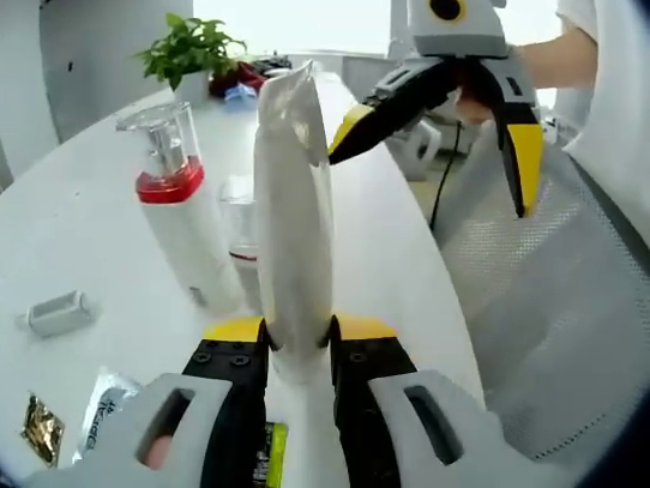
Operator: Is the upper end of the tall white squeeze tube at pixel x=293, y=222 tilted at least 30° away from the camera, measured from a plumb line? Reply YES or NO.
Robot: NO
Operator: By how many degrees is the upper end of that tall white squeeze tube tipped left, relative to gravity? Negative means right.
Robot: 2
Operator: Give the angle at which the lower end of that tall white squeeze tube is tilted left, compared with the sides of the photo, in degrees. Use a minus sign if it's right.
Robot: -3
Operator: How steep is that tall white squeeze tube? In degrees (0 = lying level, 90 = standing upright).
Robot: 71°
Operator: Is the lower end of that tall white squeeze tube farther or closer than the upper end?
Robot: farther
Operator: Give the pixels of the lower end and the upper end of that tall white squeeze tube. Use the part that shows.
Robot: x=300, y=381 and x=285, y=62
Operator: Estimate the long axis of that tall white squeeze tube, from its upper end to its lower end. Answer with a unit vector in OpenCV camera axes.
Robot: x=0.00, y=0.90, z=0.44
